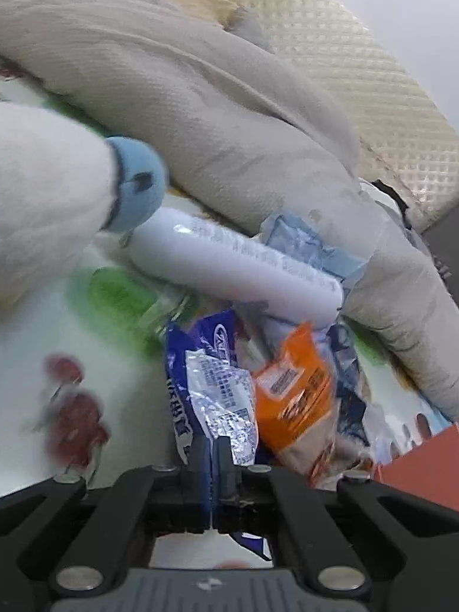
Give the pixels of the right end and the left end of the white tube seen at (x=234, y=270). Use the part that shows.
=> (x=340, y=309) and (x=128, y=234)
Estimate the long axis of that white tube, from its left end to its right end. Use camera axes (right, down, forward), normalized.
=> (0.83, 0.25, 0.49)
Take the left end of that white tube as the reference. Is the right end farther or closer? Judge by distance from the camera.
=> farther
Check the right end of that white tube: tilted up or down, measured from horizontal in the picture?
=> down
